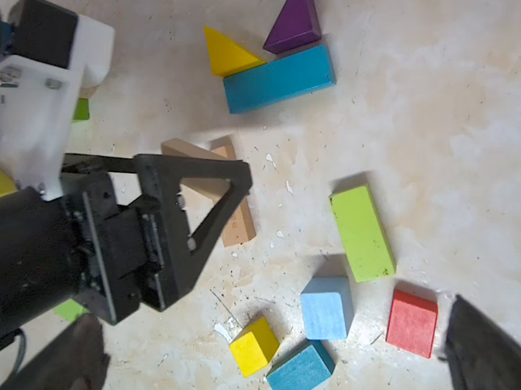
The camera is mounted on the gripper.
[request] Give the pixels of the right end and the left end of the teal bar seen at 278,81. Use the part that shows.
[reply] 331,62 and 226,101
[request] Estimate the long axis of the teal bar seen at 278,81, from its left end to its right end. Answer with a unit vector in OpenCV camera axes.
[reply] x=0.88, y=-0.21, z=-0.42
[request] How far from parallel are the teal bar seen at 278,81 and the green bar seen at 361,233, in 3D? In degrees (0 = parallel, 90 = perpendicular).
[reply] 88 degrees
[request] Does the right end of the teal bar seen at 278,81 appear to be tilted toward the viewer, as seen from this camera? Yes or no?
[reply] yes
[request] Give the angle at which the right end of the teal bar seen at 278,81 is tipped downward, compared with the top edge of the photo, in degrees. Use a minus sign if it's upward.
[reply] -20
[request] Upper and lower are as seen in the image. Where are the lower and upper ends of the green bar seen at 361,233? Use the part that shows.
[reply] 375,280 and 348,190
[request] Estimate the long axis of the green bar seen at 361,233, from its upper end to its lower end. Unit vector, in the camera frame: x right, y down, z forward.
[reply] x=0.28, y=0.96, z=0.01
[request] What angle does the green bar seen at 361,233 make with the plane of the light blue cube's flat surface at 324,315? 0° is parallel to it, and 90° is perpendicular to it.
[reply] 1 degree
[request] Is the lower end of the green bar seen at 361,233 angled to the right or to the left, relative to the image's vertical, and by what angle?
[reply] 17 degrees right
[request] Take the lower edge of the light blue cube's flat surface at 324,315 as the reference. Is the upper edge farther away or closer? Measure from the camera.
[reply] closer
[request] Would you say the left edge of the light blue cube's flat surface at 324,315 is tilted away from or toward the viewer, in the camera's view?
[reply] away
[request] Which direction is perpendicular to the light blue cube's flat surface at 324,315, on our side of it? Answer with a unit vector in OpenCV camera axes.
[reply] x=-0.41, y=0.11, z=-0.91
